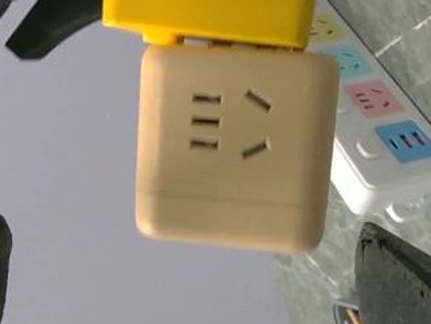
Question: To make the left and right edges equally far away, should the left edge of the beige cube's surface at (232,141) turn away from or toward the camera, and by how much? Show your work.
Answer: Normal (right, down, forward): x=-0.08, y=0.11, z=-0.99
Result: turn it toward the camera by 3°

